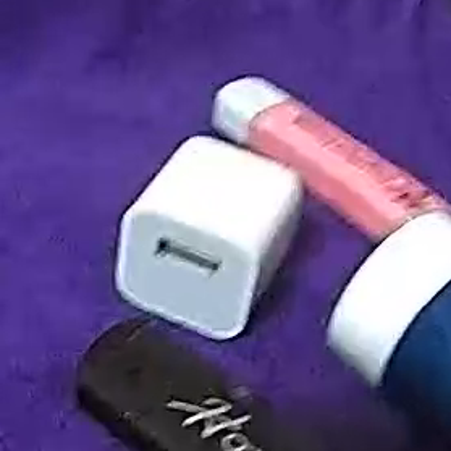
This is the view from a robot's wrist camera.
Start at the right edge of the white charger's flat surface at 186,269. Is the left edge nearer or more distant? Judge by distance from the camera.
more distant
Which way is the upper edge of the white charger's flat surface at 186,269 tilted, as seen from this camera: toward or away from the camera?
toward the camera
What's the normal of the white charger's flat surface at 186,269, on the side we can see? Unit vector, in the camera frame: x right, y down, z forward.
[-0.34, 0.48, -0.81]
